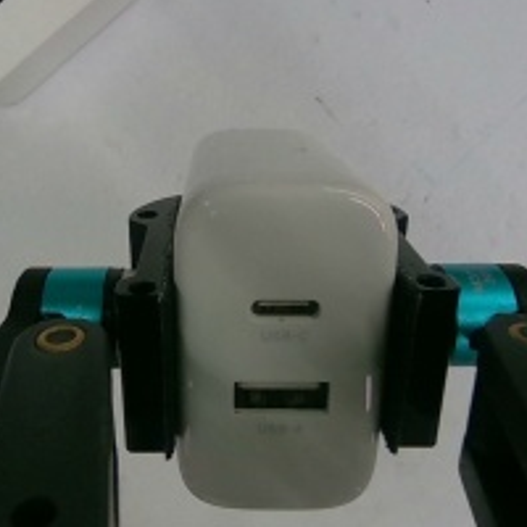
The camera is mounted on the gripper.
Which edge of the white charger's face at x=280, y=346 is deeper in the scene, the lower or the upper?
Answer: Lower.
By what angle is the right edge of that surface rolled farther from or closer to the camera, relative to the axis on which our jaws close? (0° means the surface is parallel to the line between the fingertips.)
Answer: Closer by 2 degrees.
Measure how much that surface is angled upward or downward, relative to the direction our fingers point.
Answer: Up by 2 degrees.
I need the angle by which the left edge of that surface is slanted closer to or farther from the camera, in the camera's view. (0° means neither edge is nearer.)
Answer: Closer by 6 degrees.
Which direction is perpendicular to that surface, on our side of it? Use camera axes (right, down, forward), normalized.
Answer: (0.07, 0.34, -0.94)
